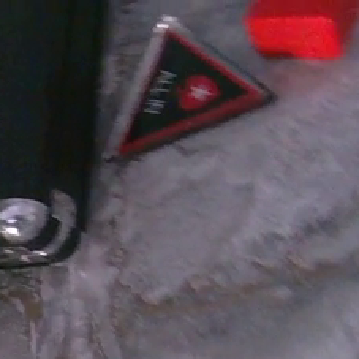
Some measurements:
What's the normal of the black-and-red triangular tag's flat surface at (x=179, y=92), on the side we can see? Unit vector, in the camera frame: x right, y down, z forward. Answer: (-0.30, -0.38, -0.88)
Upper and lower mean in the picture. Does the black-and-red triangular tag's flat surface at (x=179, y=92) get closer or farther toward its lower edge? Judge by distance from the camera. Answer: Closer
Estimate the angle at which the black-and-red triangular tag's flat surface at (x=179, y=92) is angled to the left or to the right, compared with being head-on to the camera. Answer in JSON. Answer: {"direction": "left", "degrees": 21}
